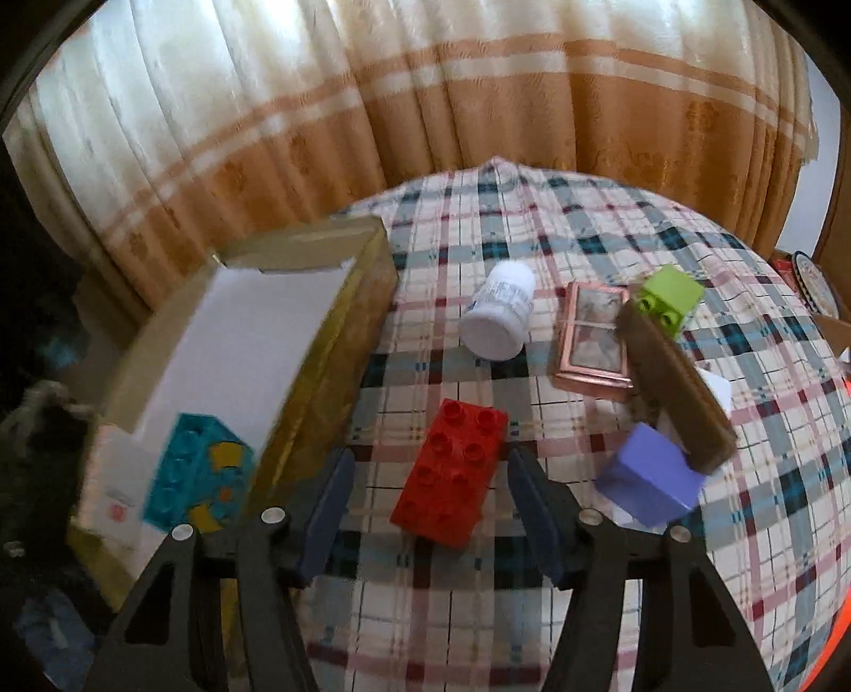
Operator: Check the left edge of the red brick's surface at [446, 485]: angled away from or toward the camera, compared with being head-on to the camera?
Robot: Away.
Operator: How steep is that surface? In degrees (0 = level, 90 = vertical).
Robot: 2 deg.
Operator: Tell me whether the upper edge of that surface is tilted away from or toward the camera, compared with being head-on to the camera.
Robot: Away.
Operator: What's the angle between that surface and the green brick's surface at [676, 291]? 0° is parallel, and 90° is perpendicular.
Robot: 2 deg.
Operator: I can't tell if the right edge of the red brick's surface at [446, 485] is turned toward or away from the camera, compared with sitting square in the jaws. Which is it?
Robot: Toward.
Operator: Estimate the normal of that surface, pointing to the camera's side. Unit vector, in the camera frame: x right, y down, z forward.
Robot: [-0.19, -0.64, -0.75]
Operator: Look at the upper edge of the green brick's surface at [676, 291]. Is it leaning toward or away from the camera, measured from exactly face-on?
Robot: Away.
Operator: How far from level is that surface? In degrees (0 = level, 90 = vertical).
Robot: 2 deg.
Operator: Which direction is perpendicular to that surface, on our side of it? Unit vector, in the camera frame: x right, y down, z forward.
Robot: [-0.22, -0.61, -0.76]
